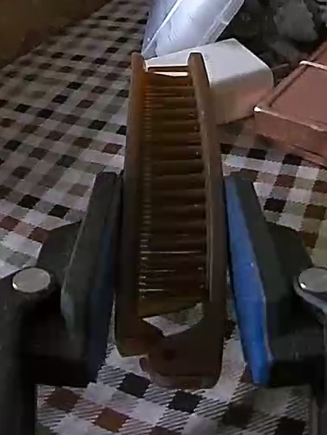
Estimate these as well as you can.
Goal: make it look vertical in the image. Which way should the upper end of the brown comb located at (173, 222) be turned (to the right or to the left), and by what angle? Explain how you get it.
Ends: upper (173, 54); lower (172, 387)
Result: 0°
